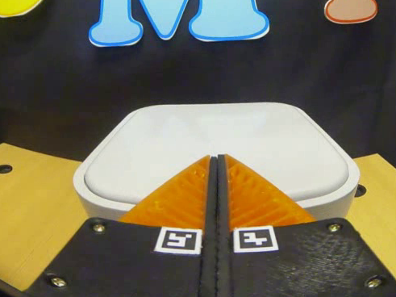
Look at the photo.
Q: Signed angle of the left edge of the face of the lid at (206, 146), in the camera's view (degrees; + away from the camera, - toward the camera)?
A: 0
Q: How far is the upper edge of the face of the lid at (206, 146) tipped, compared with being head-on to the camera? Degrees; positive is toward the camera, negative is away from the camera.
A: -61
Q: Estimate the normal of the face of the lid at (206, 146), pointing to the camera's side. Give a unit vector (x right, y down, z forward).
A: [-0.01, -0.87, -0.50]
